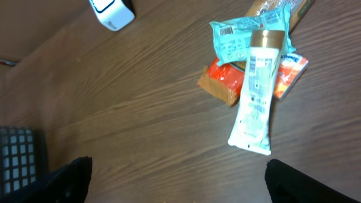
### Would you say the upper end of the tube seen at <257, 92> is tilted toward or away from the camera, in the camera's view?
toward the camera

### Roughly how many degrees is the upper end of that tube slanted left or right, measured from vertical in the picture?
right by 11 degrees

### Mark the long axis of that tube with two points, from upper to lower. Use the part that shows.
<268, 30> and <246, 149>

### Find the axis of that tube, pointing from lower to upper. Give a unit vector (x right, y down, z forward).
x=0.01, y=-0.92, z=-0.40

